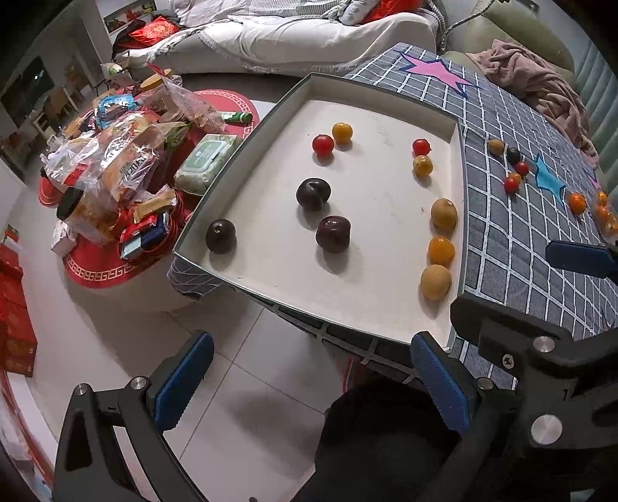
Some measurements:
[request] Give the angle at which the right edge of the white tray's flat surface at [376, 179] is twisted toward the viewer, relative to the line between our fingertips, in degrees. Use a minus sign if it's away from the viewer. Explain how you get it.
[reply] Normal (right, down, forward): [-0.01, -0.40, -0.92]
Line between the fingertips: [1.00, 0.01, 0.00]
Result: 1
